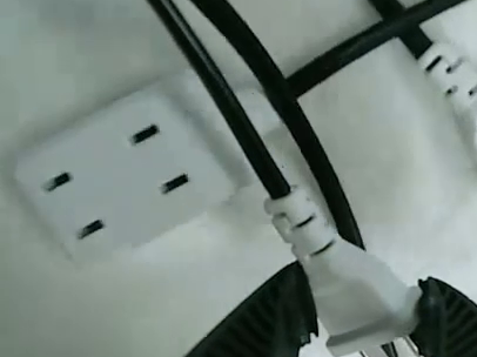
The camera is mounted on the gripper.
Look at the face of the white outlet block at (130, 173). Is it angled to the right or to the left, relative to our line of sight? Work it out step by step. Normal (right, down, forward): (-0.18, 0.06, -0.98)
Result: Left.
